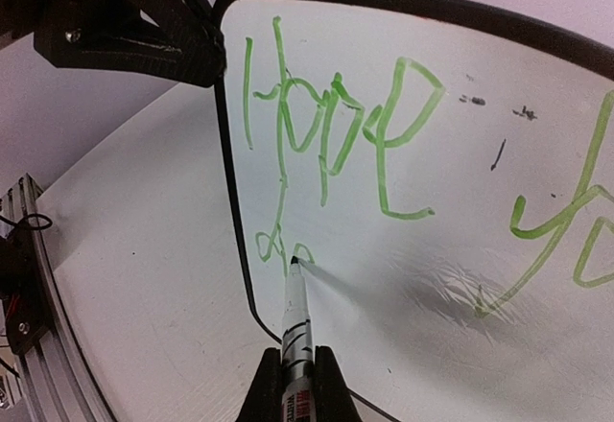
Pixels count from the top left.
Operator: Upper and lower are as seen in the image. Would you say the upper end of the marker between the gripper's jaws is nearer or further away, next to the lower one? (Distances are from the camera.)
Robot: Further away.
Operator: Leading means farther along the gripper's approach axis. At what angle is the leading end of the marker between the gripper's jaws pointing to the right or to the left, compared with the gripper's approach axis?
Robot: 1° left.
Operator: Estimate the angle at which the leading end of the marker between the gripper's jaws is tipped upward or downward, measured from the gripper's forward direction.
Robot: 2° down.
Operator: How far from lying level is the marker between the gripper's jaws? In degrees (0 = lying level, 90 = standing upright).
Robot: 26°.
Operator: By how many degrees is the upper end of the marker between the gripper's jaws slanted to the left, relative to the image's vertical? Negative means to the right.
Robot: 1
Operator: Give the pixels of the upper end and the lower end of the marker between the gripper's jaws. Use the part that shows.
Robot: (295, 256) and (298, 421)
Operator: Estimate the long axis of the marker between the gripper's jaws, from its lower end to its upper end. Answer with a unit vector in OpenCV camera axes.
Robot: (-0.04, -0.47, 0.88)
